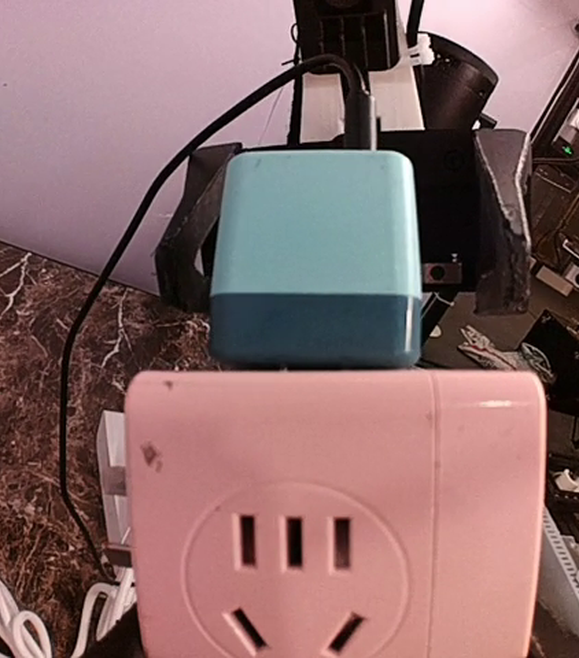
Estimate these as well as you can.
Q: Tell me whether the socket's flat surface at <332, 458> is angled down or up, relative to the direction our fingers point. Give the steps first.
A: Normal (right, down, forward): (-0.11, -0.13, -0.98)
Fingers: (0.08, -0.40, 0.91)
Result: Up
